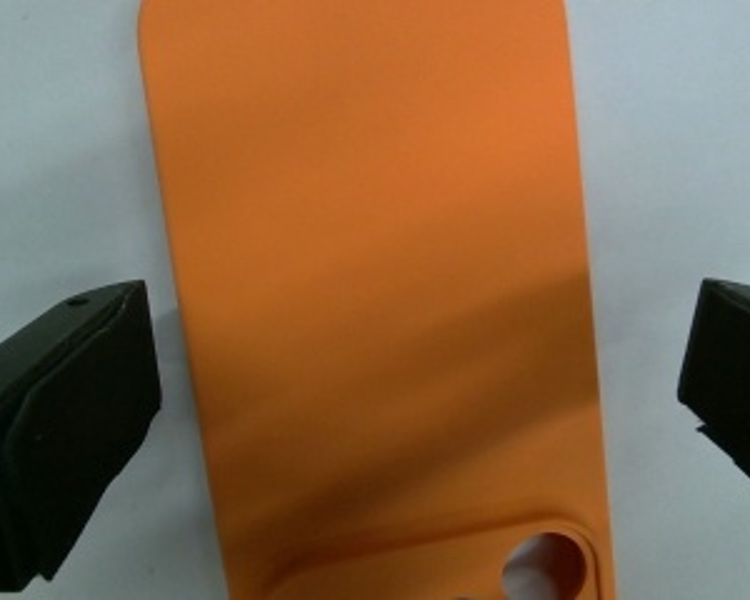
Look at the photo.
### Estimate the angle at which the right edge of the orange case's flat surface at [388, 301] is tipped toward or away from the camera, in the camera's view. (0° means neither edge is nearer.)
Away from the camera by 8 deg

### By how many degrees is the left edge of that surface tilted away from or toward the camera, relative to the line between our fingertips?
Toward the camera by 7 deg

